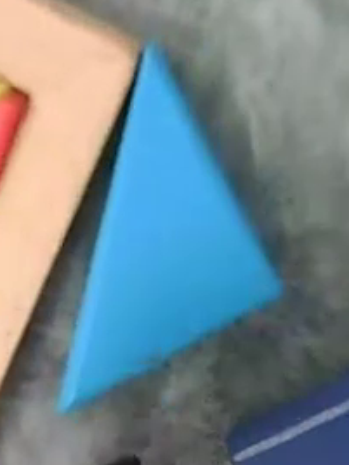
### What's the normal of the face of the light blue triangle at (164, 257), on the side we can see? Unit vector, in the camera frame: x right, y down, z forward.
x=0.00, y=0.25, z=-0.97

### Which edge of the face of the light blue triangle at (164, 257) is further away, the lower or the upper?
lower

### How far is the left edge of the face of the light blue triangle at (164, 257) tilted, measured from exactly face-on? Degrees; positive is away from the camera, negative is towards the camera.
0

